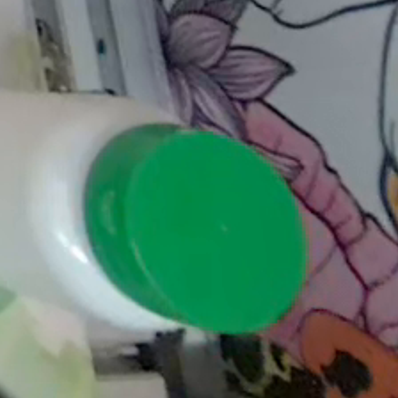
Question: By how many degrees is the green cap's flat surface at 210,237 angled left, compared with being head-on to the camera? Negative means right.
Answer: -35

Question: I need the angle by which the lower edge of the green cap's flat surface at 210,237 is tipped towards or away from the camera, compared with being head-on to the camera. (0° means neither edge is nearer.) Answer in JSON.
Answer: {"direction": "away", "degrees": 5}

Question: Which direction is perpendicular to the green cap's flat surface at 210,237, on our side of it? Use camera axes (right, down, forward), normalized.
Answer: x=0.57, y=0.05, z=-0.82

